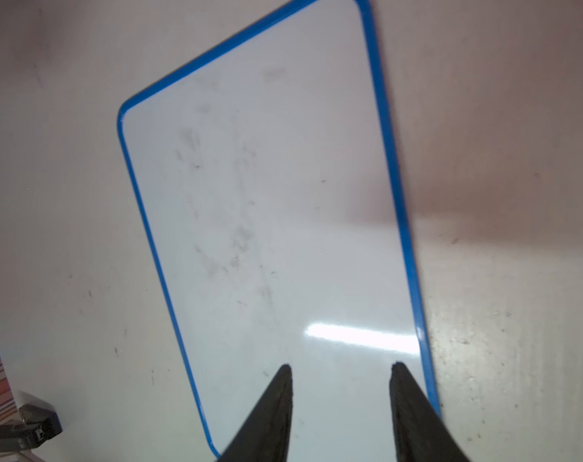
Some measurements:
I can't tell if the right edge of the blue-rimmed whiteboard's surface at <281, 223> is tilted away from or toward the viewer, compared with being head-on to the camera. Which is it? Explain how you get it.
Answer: Normal (right, down, forward): x=-0.53, y=0.19, z=-0.83
Result: Toward
